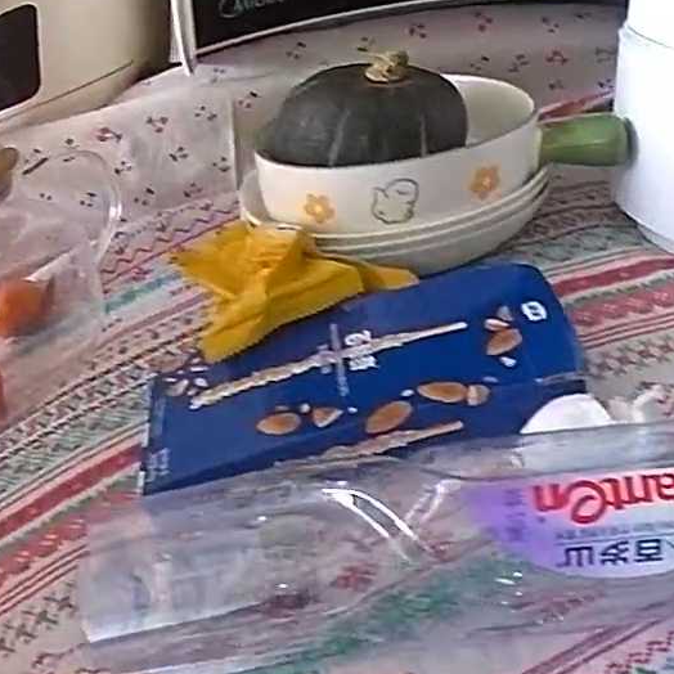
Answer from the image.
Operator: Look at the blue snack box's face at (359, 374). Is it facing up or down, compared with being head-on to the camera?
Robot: Up.
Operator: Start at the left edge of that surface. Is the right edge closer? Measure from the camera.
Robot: Yes.
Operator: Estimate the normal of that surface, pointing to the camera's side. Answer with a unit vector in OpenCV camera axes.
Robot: [-0.19, -0.81, -0.55]
